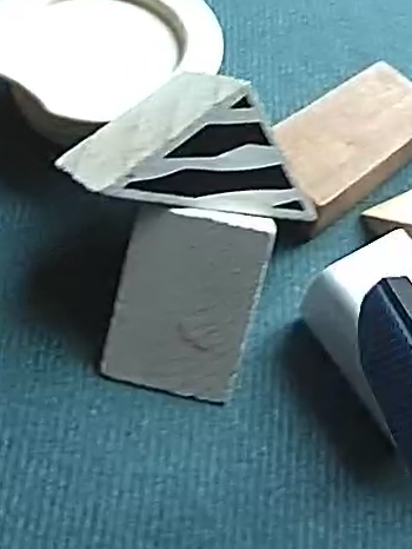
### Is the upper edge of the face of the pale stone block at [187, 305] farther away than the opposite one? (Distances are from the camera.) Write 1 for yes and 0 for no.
0

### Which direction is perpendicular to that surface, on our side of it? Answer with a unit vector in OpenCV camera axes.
(-0.04, 0.25, -0.97)

